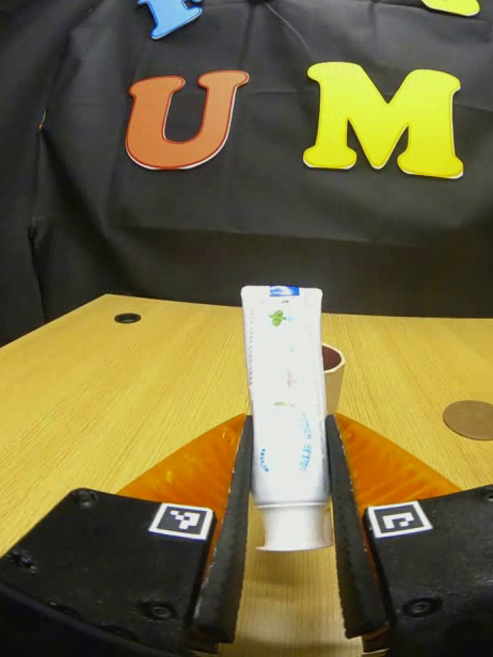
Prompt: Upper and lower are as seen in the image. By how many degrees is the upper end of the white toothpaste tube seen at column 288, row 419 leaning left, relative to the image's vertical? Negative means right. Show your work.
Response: Ends: upper column 281, row 285; lower column 296, row 550
Result: 3

